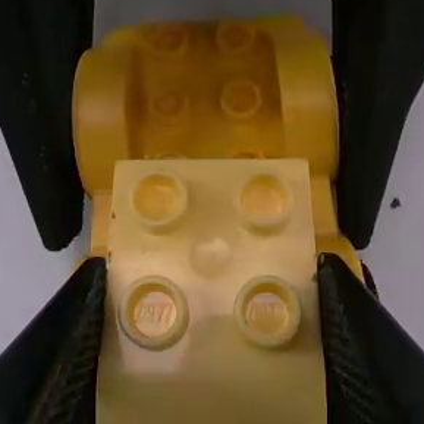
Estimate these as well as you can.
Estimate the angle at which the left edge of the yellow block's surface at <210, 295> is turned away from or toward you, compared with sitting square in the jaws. Away by 1°.
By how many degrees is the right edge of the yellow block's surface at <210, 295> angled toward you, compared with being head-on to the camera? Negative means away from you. 2
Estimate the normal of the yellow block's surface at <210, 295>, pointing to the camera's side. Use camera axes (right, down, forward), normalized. (-0.03, -0.25, -0.97)
